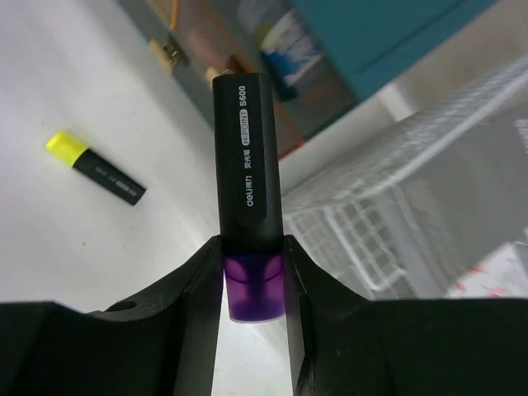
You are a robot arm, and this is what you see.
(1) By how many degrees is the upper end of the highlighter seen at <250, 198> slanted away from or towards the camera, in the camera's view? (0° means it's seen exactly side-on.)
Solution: Towards the camera by 2°
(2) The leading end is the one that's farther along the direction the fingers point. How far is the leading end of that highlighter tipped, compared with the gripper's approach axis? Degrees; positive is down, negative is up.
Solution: -42
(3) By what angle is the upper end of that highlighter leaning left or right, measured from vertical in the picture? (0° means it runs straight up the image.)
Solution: Left by 4°
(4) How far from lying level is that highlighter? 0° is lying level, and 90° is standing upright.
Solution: 9°
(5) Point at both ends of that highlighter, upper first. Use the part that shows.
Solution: <241, 73> and <258, 321>
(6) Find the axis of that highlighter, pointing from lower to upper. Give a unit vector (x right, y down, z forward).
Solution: x=-0.07, y=-1.00, z=-0.03
